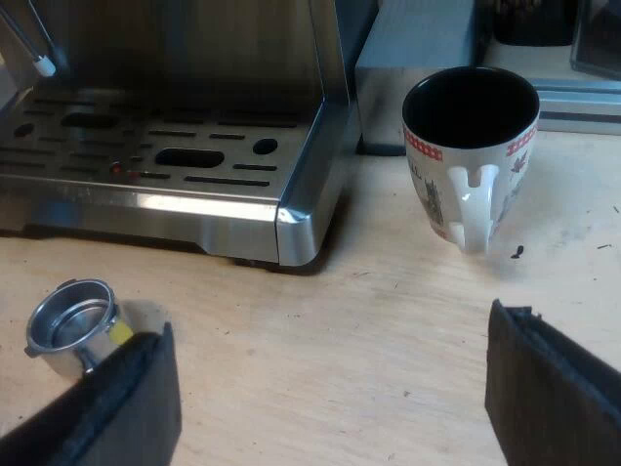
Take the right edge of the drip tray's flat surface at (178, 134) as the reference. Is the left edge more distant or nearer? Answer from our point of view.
More distant

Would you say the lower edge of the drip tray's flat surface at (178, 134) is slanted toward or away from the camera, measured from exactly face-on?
Toward

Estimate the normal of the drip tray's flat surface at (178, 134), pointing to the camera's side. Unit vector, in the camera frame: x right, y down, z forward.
x=-0.18, y=-0.67, z=-0.72

